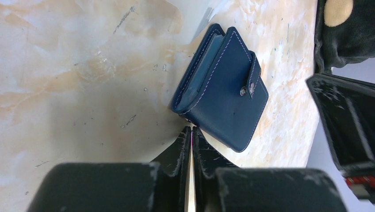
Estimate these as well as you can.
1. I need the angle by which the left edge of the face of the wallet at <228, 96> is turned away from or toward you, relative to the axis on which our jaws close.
Toward by 43 degrees.
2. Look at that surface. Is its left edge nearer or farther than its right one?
Nearer.
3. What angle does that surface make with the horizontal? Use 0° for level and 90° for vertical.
2 degrees.
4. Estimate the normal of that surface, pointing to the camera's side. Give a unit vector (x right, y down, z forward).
[0.67, 0.22, -0.71]
